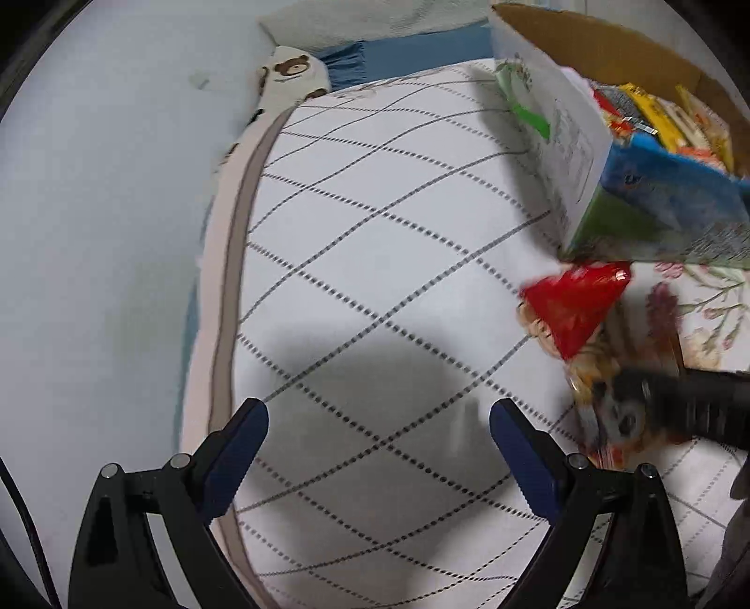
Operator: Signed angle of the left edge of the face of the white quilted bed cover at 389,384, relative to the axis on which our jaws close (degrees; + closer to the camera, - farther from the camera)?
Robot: -9
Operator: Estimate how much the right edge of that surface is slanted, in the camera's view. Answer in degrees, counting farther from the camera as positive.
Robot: -5
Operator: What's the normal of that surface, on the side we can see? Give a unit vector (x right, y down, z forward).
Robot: [-0.14, -0.21, -0.97]
